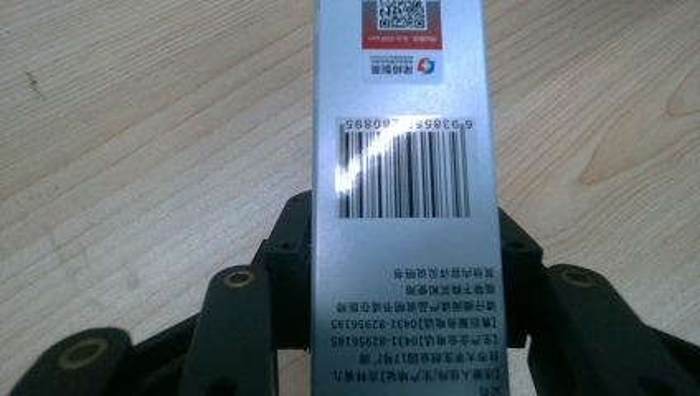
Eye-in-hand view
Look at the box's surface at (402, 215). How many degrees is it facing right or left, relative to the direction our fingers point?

0°

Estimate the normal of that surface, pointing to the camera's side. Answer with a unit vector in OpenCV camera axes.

[0.00, -0.17, -0.99]

